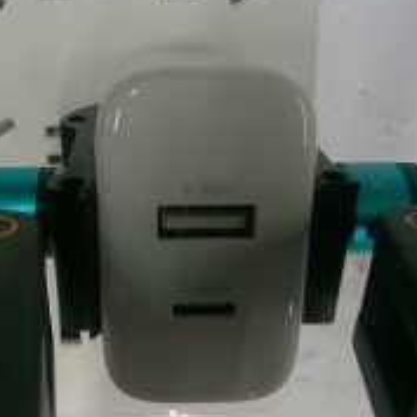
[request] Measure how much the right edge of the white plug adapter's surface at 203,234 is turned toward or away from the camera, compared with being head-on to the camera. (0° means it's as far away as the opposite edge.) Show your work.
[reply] Normal (right, down, forward): (0.11, 0.33, -0.94)
Result: Away from the camera by 6°.
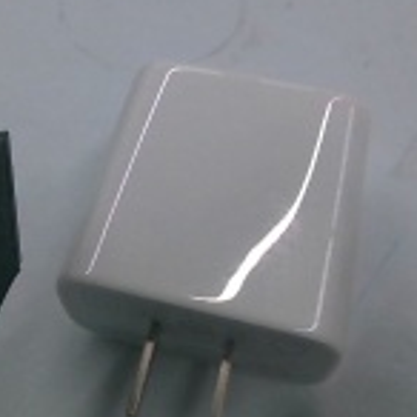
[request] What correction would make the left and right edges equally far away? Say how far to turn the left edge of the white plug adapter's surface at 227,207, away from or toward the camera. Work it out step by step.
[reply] Normal (right, down, forward): (0.04, -0.48, -0.88)
Result: Turn it away from the camera by 4°.
